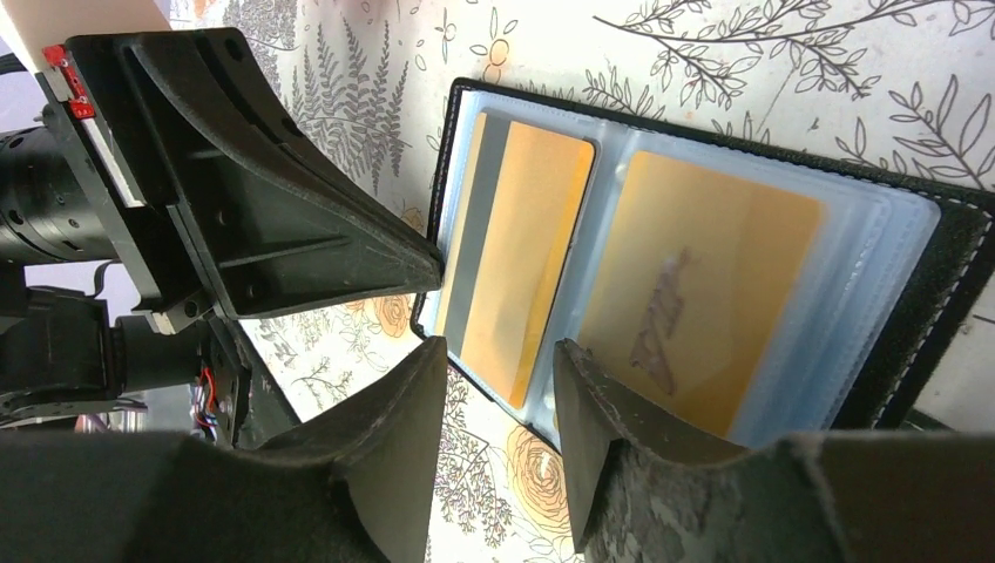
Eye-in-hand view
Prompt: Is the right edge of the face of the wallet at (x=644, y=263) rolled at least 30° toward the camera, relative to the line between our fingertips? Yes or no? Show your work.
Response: Normal (right, down, forward): (-0.73, 0.02, -0.68)
Line between the fingertips: (1.00, -0.01, -0.02)
Result: yes

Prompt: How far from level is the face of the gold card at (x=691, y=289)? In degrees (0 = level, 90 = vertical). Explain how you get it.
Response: Normal (right, down, forward): (-0.72, 0.01, -0.69)
Up: (-0.72, 0.03, -0.69)
Result: 1°

